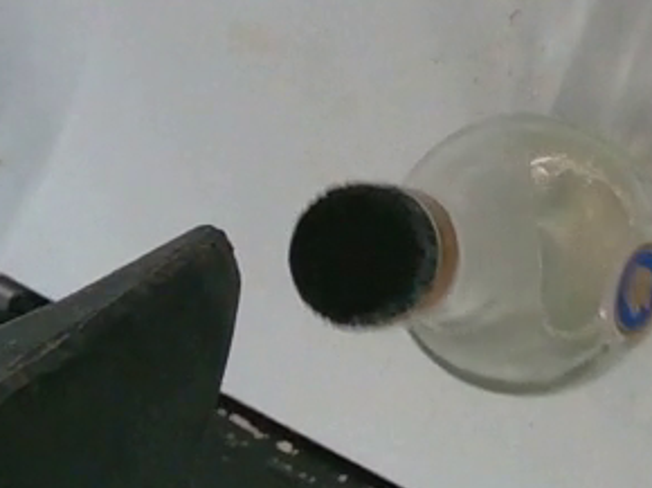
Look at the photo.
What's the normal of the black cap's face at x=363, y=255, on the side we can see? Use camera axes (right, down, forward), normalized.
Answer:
(-0.40, -0.05, -0.92)
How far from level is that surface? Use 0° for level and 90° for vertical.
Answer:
4 degrees
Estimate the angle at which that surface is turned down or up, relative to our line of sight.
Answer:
Up by 3 degrees
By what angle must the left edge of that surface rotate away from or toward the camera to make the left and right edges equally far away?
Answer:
Turn it toward the camera by 21 degrees
